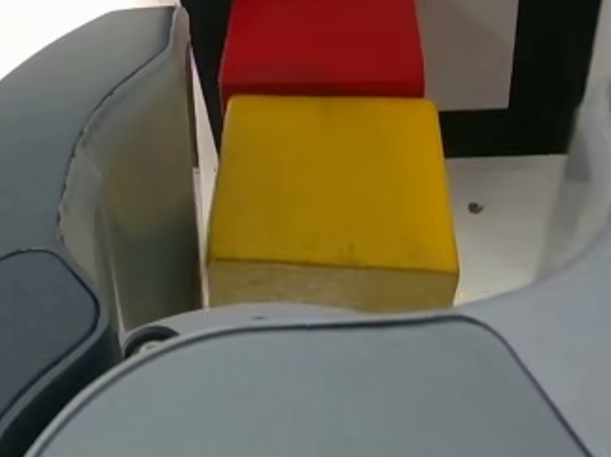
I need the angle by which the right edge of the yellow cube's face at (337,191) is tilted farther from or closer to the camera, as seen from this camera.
0°
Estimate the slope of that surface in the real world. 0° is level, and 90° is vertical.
85°
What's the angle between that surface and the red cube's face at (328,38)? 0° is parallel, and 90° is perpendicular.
5°
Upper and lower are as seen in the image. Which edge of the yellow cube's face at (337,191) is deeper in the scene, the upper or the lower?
the upper edge
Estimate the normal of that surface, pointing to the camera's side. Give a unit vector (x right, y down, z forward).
[-0.03, -0.55, -0.83]
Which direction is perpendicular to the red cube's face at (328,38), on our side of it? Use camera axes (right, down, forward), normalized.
[-0.03, -0.62, -0.78]
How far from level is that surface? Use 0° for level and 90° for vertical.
89°
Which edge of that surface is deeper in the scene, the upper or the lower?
the upper edge
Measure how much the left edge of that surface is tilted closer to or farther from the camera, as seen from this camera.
2° farther from the camera
